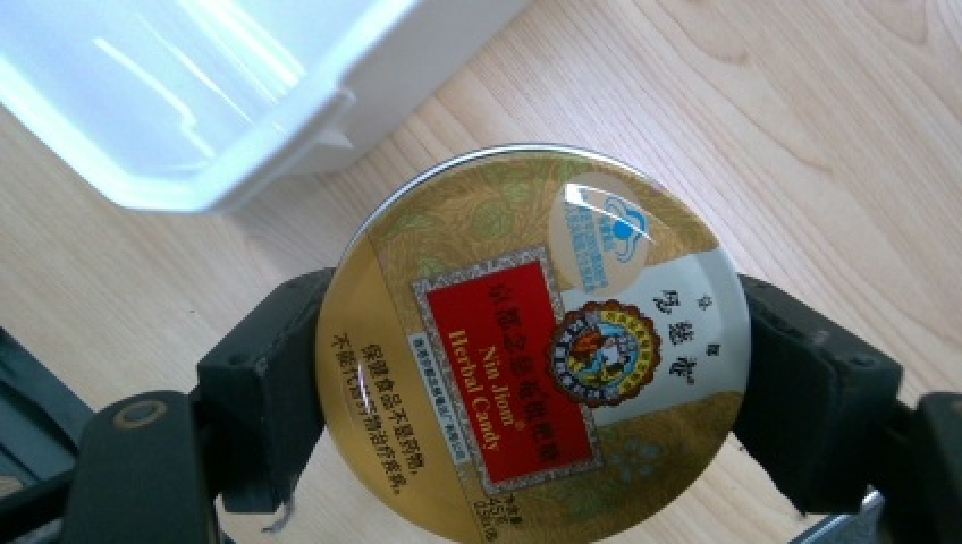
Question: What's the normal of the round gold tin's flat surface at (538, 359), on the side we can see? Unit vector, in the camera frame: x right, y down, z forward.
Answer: (0.01, 0.29, -0.96)

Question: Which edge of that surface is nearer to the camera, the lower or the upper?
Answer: upper

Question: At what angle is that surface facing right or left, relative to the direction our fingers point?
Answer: 0°

